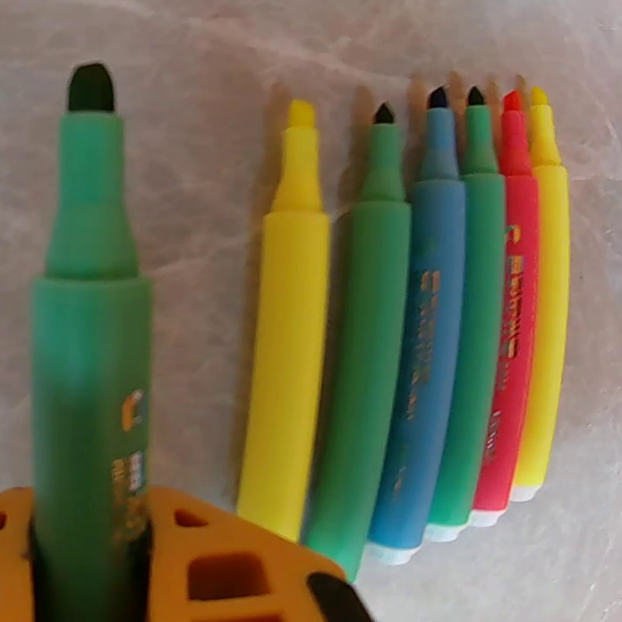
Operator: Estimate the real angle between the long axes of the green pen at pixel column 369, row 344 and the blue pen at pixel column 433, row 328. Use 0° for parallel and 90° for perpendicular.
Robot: 1°
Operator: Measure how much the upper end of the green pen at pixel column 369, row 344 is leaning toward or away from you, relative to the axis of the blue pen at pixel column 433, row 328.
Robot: 0°
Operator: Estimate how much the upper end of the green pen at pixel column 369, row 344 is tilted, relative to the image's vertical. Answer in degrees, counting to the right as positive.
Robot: 8
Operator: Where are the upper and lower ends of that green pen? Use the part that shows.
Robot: column 383, row 104 and column 320, row 576
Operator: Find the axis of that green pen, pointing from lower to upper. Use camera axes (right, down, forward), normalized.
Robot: (0.10, -0.99, 0.03)
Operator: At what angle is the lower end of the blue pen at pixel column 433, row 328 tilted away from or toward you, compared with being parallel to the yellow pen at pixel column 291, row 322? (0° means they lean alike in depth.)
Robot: 3° toward me
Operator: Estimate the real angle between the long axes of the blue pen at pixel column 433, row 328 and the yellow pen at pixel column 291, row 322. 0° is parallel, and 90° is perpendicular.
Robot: 4°
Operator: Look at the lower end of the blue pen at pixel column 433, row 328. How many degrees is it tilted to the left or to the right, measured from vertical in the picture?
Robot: 6° to the left
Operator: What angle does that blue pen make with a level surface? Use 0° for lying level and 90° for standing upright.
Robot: 2°
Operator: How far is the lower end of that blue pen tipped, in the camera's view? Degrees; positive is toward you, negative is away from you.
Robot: 1
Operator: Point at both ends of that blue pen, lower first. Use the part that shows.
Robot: column 386, row 563 and column 437, row 87
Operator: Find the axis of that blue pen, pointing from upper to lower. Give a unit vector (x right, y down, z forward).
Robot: (-0.09, 1.00, -0.03)
